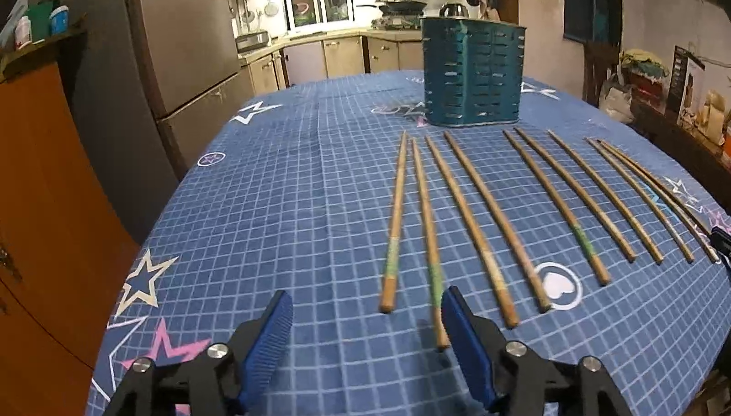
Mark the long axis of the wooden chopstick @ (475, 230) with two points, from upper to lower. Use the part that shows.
(426, 137) and (514, 327)
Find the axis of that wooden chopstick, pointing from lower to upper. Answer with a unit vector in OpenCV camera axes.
x=-0.04, y=-0.60, z=0.80
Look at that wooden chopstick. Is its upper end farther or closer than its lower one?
farther
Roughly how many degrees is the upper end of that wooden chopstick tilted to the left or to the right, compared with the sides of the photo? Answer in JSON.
{"direction": "left", "degrees": 25}
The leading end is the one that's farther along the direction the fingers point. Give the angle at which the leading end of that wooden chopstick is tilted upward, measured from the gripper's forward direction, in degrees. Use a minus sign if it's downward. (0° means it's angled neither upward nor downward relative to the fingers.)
26
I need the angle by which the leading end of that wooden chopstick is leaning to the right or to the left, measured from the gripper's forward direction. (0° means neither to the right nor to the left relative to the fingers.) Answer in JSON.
{"direction": "left", "degrees": 2}
